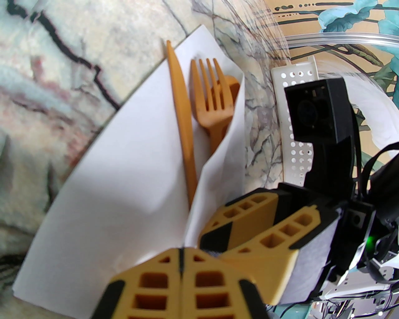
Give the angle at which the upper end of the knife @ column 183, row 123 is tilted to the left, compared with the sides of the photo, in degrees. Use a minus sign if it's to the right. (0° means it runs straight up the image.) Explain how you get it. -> Ends: upper column 171, row 40; lower column 195, row 208
Result: 8
